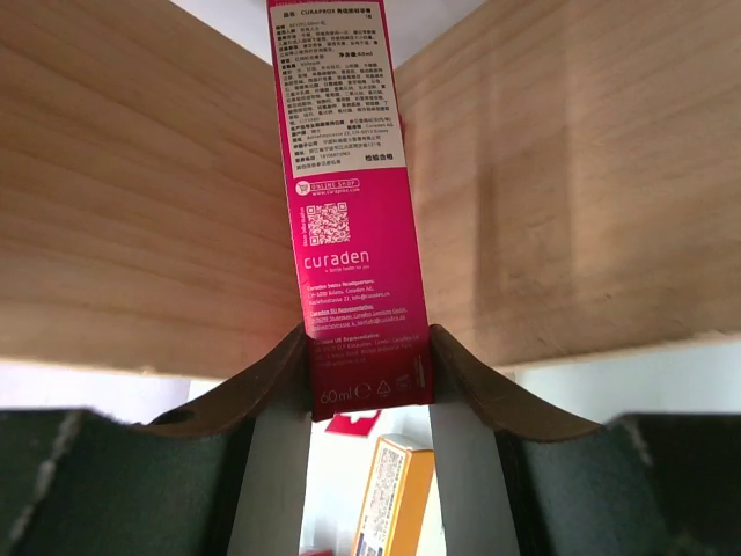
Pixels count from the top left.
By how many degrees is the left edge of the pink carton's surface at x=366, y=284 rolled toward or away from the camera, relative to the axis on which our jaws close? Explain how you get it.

Normal (right, down, forward): [0.11, -0.06, -0.99]
Line between the fingertips: [1.00, -0.01, -0.02]
Result: Toward by 7°.

